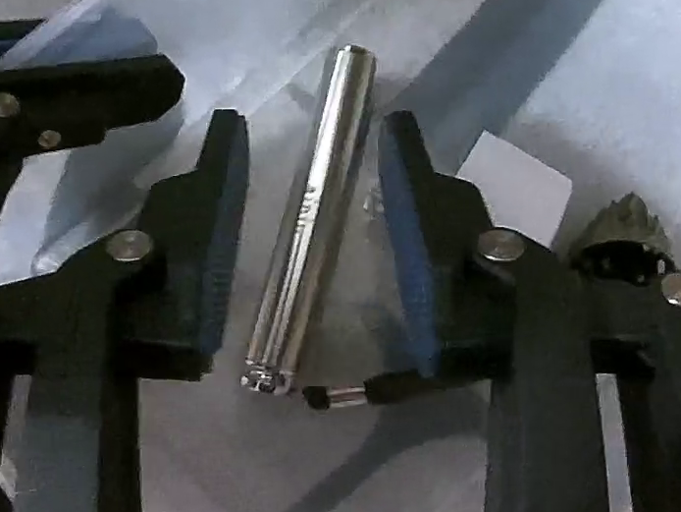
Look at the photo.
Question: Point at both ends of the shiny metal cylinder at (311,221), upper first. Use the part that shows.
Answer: (358,47) and (262,393)

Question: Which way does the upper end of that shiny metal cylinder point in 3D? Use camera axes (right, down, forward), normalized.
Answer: (0.24, -0.96, 0.11)

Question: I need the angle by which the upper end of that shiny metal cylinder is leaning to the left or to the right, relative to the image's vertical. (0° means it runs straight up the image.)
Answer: 15° to the right

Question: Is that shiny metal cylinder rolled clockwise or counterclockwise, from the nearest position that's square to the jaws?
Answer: clockwise

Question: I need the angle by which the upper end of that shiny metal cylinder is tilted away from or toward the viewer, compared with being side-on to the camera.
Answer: 10° away from the viewer

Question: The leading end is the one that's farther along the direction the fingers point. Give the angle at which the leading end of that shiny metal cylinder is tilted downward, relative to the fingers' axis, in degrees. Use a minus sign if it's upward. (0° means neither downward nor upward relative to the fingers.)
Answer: -44

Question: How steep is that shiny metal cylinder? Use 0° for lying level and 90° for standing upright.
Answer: 3°

